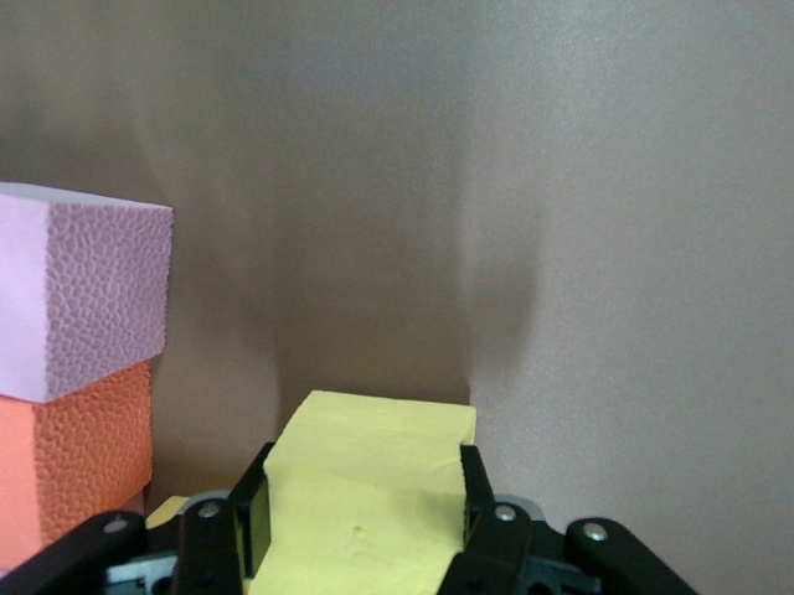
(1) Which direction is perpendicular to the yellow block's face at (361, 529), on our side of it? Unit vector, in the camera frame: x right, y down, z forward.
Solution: [-0.18, 0.06, -0.98]
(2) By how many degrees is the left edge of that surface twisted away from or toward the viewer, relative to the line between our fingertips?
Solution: 10 degrees away
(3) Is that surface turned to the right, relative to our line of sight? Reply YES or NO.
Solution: NO
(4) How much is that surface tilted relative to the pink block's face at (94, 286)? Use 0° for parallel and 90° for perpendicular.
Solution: 87 degrees
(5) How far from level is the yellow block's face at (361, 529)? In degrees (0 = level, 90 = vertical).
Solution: 7 degrees
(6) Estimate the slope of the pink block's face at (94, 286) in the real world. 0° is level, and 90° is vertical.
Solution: 88 degrees
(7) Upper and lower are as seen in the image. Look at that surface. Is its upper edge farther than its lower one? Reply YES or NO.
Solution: NO
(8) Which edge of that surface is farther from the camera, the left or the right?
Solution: right
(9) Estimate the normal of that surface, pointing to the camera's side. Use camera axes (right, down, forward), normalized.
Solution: [0.98, 0.16, -0.12]
